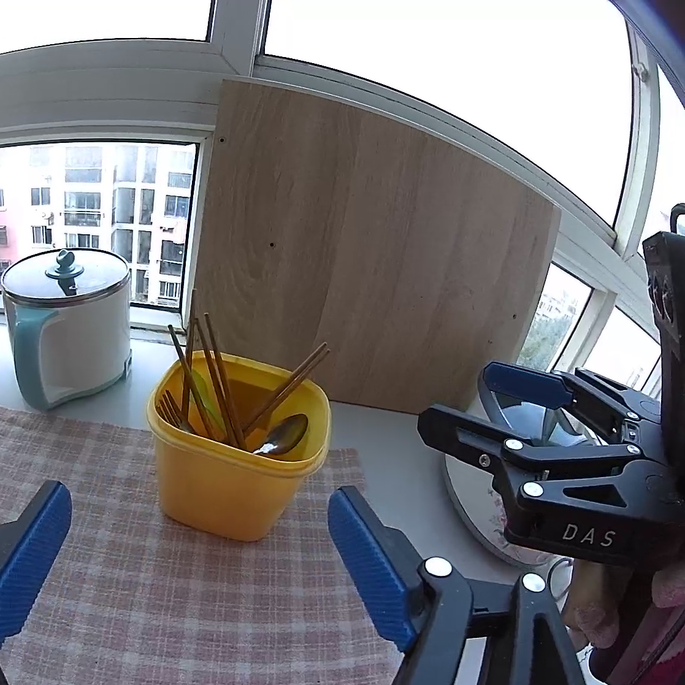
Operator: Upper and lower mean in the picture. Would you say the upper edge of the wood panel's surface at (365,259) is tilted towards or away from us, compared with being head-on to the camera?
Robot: Towards us.
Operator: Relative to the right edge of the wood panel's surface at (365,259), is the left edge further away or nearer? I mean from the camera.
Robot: Nearer.
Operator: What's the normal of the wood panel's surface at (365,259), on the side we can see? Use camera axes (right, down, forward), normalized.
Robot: (0.24, 0.40, -0.88)
